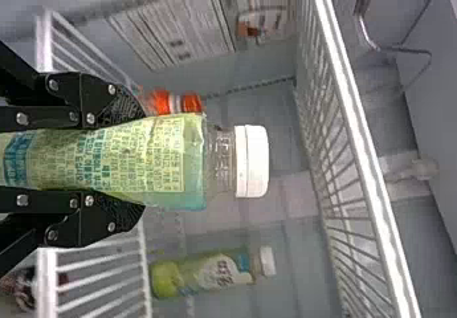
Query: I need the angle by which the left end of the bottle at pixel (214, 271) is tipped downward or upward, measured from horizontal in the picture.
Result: 11° down.
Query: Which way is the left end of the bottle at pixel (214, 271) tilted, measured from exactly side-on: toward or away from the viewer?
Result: Away.
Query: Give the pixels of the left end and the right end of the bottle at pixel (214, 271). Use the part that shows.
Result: (150, 283) and (274, 260)
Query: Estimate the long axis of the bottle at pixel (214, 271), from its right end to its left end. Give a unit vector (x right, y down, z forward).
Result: (-0.97, 0.22, 0.13)
